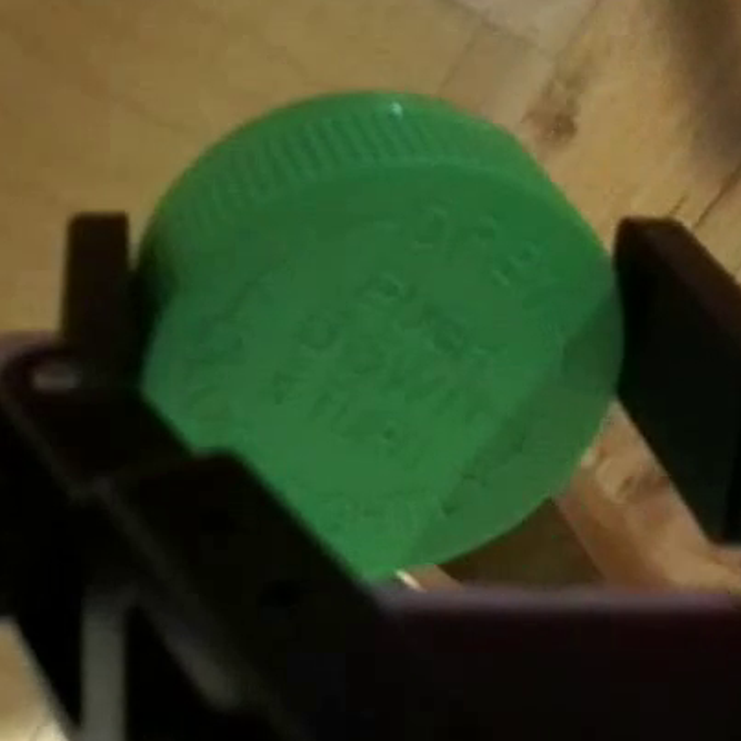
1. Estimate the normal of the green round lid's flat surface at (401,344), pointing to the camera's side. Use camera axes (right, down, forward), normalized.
x=0.23, y=0.46, z=-0.86
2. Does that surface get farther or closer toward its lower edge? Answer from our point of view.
farther
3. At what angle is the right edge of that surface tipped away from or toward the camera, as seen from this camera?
away by 16°
